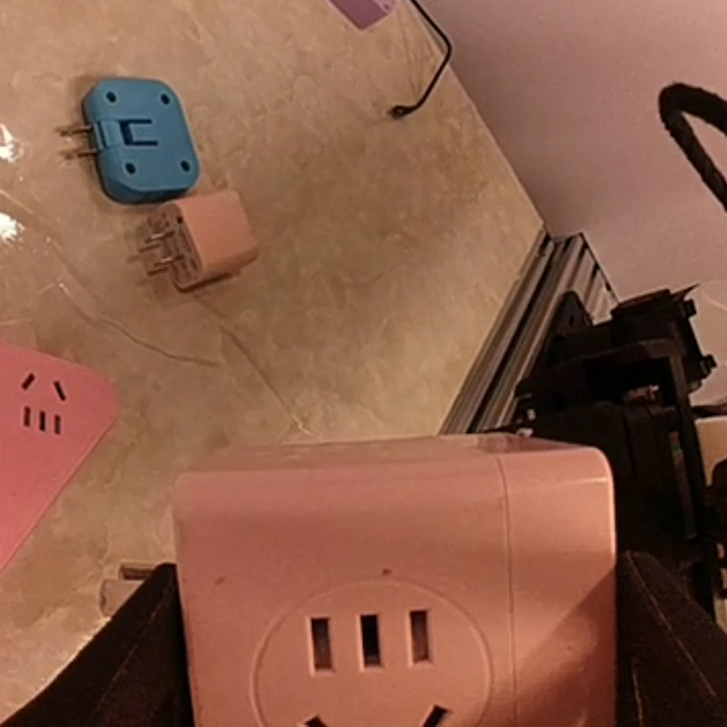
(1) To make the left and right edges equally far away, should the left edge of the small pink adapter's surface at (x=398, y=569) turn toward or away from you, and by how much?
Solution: turn it 8° away from me
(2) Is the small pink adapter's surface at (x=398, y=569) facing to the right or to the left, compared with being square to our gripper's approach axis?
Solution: right
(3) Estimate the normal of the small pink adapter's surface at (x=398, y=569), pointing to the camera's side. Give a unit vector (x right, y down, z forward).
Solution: (0.09, -0.07, -0.99)
